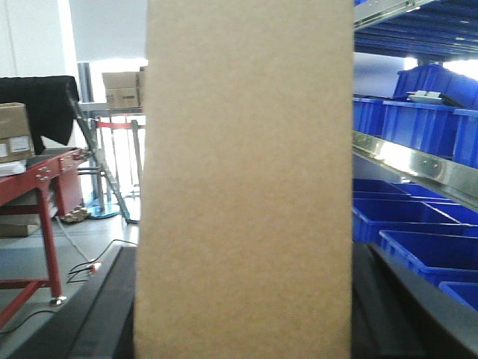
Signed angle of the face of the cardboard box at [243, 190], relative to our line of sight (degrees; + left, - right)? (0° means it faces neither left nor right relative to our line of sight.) -3
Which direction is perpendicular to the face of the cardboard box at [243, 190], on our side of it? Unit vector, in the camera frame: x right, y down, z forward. (0.03, 0.00, -1.00)
